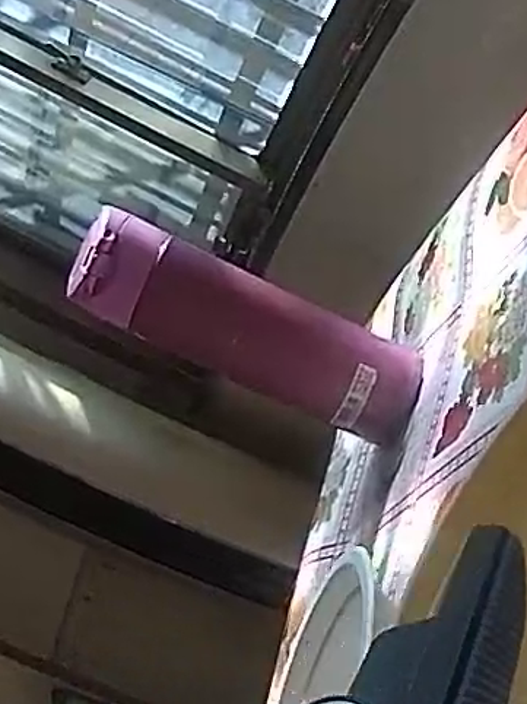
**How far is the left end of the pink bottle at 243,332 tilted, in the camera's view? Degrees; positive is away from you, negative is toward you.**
-2

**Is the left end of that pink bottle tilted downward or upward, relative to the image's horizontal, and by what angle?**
26 deg up.

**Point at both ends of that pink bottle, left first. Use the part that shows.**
79,247 and 411,411

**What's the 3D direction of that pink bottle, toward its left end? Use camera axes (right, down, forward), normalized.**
(-0.90, -0.42, -0.06)

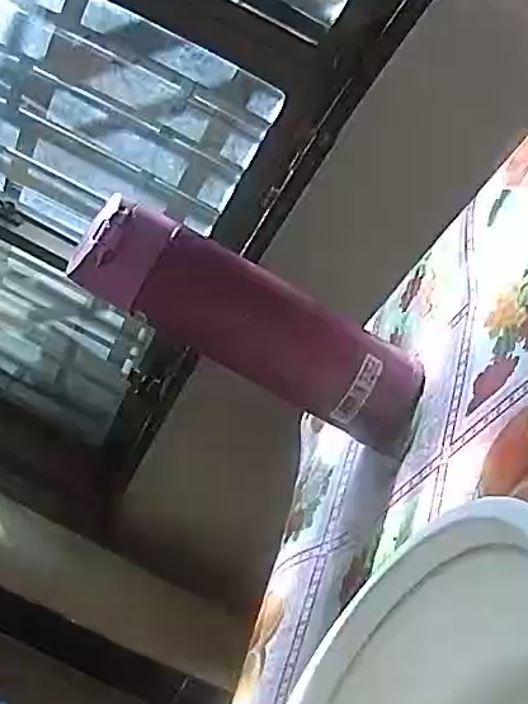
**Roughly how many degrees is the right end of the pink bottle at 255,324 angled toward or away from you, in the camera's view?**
5 deg away.

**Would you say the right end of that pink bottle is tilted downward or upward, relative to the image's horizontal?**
Down.

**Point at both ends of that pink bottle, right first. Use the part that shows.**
422,419 and 86,232

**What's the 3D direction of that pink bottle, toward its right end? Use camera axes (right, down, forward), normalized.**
(0.87, 0.49, 0.10)

